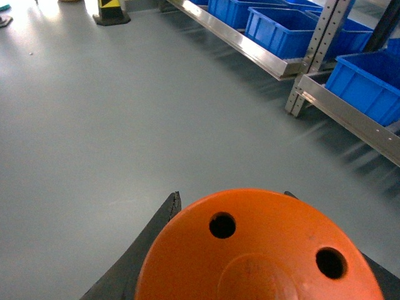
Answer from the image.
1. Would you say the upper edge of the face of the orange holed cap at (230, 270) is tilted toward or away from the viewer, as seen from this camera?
away
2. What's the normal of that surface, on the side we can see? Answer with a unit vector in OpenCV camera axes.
x=-0.05, y=-0.66, z=-0.75
